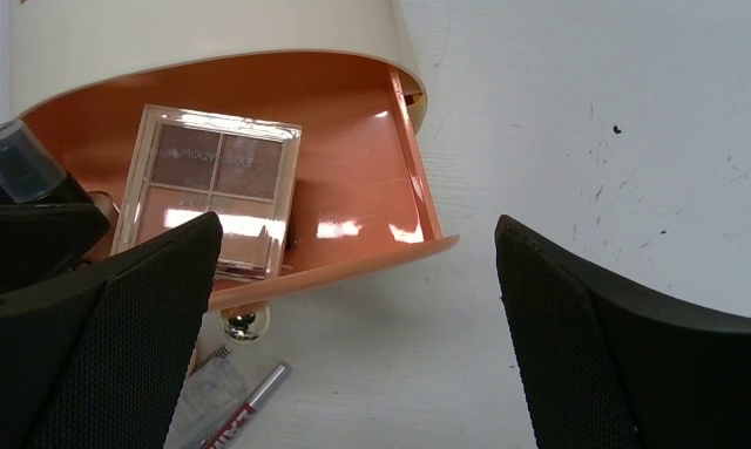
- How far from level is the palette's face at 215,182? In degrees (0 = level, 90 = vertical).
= 2°.
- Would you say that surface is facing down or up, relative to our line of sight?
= Up.
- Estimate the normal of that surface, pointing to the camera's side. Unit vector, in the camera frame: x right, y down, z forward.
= (0.01, -0.08, -1.00)
